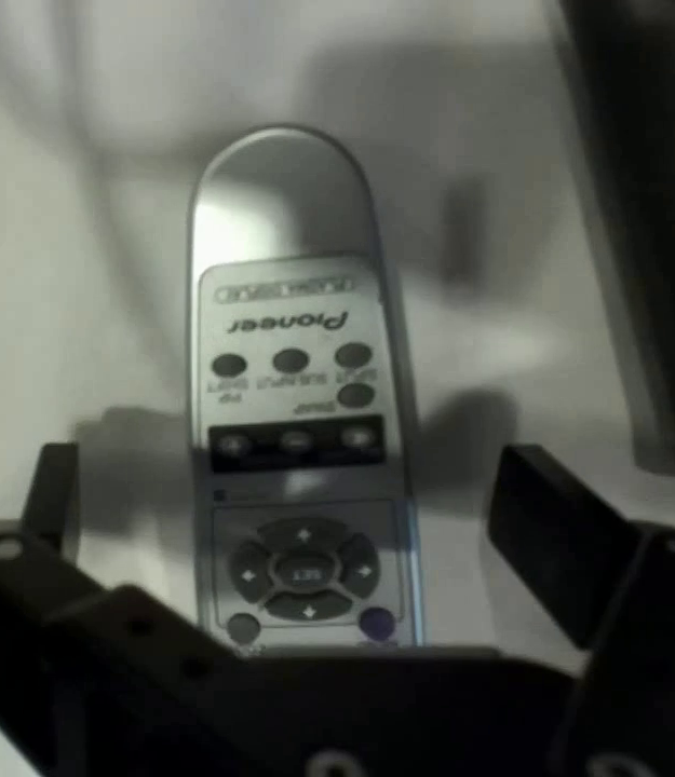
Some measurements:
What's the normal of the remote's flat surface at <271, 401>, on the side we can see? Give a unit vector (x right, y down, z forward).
x=0.14, y=0.18, z=-0.97
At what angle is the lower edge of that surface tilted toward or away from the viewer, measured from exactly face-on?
11° away from the viewer
